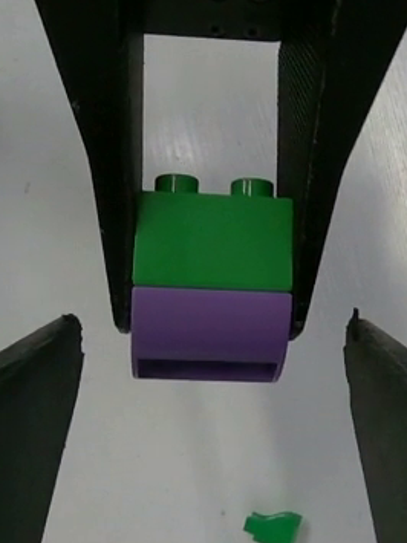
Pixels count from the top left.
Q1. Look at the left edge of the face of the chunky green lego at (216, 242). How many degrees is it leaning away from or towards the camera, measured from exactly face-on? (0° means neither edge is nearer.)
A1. 5° towards

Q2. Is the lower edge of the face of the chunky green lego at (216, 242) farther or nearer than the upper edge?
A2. nearer

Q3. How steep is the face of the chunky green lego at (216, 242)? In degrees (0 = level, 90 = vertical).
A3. 23°

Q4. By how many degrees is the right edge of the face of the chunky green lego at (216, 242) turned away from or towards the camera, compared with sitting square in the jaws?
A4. 7° away

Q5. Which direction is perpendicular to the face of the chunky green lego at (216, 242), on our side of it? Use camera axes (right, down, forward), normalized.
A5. x=0.06, y=-0.12, z=-0.99

